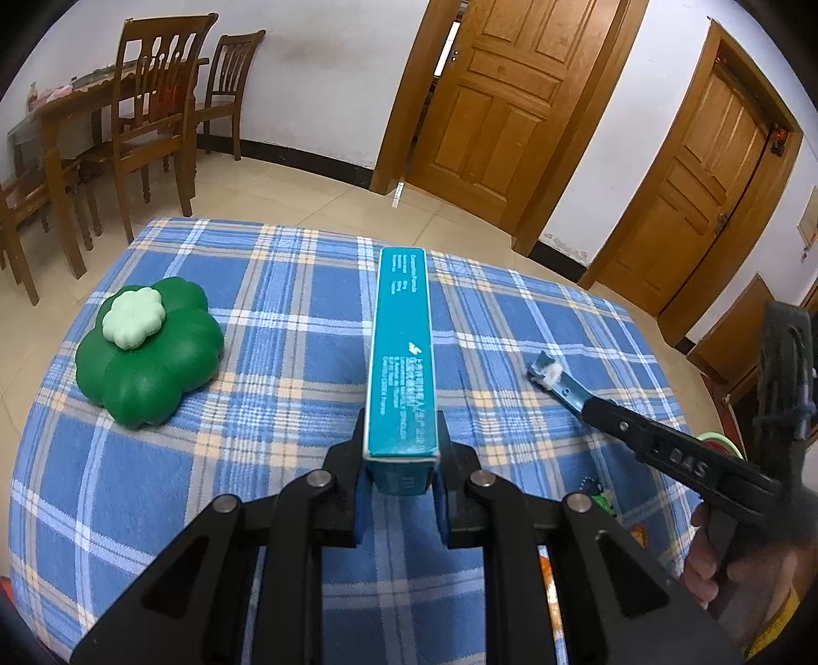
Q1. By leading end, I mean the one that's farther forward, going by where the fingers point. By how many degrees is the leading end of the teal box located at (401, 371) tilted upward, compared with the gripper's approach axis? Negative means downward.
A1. 38

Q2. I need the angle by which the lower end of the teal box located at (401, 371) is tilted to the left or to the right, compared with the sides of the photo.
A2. To the left by 1 degree.

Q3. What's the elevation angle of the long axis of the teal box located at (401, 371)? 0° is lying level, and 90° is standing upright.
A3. 5 degrees.

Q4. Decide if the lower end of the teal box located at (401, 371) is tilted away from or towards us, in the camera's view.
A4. Towards us.

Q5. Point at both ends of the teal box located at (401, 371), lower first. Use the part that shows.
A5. (399, 495) and (404, 247)

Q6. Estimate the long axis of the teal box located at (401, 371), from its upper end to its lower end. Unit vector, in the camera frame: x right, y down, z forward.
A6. x=0.00, y=0.79, z=-0.61

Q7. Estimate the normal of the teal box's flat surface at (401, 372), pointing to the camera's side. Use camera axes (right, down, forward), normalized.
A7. x=0.05, y=-0.62, z=-0.78

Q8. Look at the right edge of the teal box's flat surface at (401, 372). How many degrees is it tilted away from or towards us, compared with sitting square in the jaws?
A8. Away from us by 2 degrees.

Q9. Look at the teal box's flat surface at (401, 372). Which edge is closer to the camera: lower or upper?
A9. The lower edge.

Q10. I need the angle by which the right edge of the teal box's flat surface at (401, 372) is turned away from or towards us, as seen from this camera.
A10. Away from us by 2 degrees.

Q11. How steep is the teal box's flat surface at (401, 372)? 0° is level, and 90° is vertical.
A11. 14 degrees.

